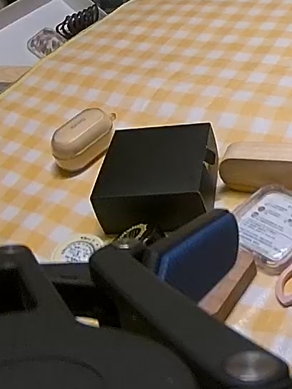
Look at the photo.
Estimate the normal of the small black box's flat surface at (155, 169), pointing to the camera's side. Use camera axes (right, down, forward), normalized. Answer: x=-0.30, y=-0.73, z=-0.62
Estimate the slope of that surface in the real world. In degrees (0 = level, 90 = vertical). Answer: 3°
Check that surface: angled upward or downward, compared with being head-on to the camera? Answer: Up
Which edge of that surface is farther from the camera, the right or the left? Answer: Left
